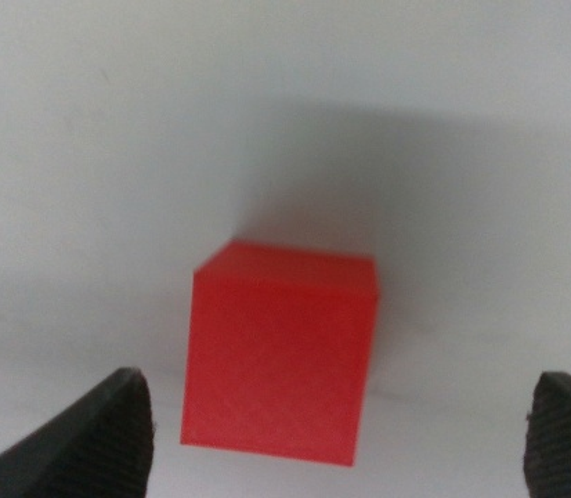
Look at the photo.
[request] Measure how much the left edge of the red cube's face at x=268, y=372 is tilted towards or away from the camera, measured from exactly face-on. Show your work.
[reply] Normal (right, down, forward): [-0.07, 0.20, -0.98]
Result: Away from the camera by 6 degrees
